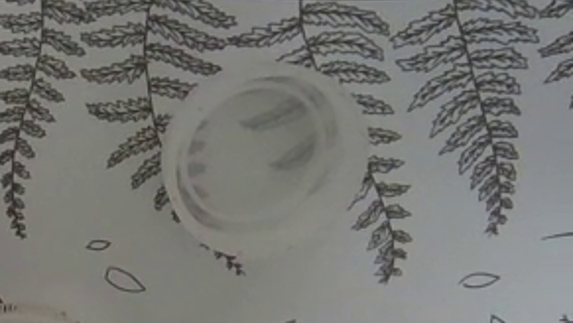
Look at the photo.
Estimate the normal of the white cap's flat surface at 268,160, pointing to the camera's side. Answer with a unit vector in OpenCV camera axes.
(0.31, 0.25, -0.92)
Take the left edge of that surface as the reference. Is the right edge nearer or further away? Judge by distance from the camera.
further away
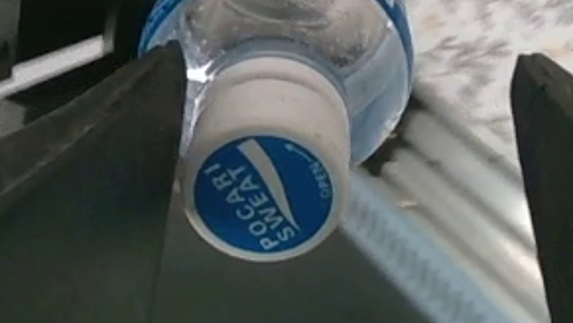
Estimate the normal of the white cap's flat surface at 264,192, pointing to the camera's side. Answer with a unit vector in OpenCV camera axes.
(-0.07, 0.52, -0.85)
